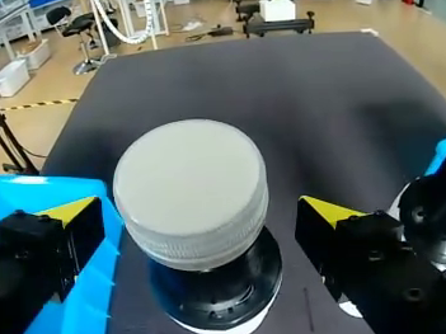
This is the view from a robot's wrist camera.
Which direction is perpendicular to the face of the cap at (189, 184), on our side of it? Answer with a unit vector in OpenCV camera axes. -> x=-0.05, y=-0.51, z=-0.86
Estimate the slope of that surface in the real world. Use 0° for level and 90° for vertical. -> 10°
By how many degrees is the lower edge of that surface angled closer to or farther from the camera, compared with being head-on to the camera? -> 27° closer to the camera
